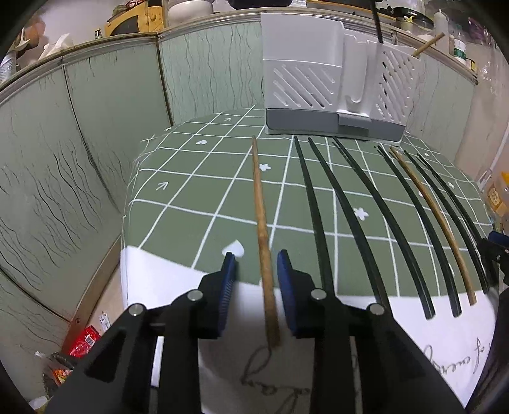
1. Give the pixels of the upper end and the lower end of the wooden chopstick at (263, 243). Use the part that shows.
(252, 136) and (273, 348)
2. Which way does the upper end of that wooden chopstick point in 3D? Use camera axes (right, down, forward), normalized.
(-0.05, -0.70, 0.71)
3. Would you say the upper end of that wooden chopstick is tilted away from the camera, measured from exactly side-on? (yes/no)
yes
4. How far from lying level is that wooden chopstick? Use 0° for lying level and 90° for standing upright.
0 deg
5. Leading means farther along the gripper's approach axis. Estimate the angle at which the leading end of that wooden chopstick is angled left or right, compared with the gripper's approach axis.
3 deg left
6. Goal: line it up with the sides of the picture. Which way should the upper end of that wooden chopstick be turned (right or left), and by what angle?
turn it 6 deg right
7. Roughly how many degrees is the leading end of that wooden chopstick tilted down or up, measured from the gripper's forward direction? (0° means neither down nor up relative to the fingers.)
30 deg up
